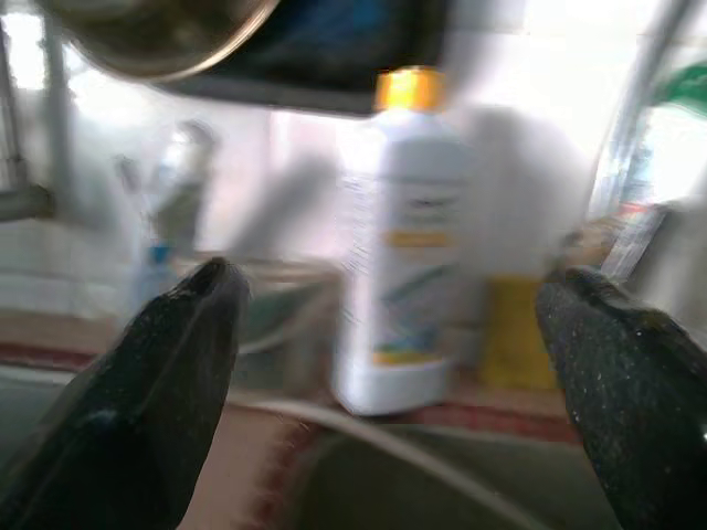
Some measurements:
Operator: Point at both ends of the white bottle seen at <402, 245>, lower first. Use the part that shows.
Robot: <395, 418> and <408, 67>
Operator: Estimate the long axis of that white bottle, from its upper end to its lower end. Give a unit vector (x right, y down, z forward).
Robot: (-0.02, 0.98, 0.21)
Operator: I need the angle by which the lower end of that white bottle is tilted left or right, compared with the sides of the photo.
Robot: 2° left.
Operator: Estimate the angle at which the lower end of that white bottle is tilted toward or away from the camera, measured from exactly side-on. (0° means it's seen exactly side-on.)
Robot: 11° away.
